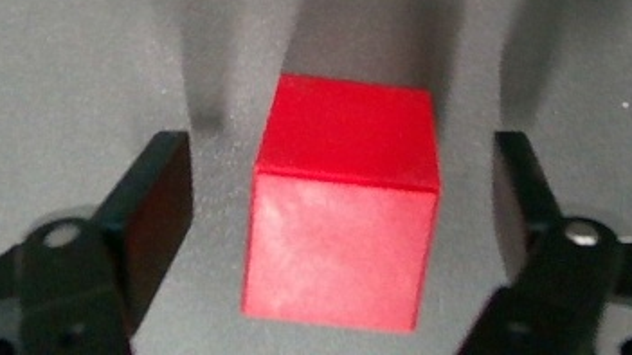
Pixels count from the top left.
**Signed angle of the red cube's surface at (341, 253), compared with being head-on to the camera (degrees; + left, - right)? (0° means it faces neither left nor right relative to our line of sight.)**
4

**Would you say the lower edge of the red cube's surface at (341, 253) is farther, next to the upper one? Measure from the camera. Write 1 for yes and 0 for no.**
1

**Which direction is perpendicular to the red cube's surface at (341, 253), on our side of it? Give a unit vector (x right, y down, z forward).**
x=-0.09, y=0.54, z=-0.84

